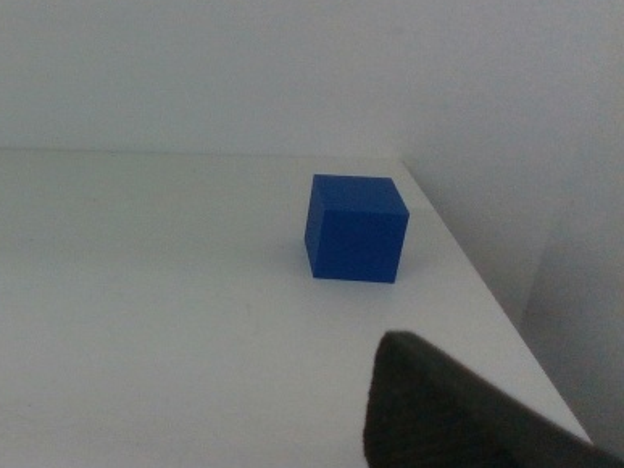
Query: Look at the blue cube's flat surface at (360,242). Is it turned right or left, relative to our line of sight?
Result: Right.
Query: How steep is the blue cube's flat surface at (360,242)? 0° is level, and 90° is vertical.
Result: 85 deg.
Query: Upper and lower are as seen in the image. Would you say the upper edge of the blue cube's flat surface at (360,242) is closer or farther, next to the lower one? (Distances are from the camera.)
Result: Closer.
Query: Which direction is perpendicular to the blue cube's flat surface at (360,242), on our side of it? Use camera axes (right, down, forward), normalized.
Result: [0.11, 0.57, -0.82]
